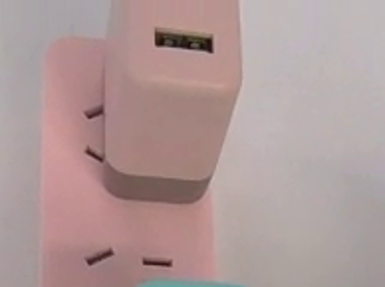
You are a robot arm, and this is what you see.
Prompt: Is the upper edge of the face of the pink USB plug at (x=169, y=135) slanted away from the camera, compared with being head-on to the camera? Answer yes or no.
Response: No

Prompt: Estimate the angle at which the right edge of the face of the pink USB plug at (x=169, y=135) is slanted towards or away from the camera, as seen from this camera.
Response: 3° towards

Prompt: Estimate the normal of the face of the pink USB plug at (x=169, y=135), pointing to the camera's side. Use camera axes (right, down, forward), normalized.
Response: (-0.03, 0.68, -0.73)

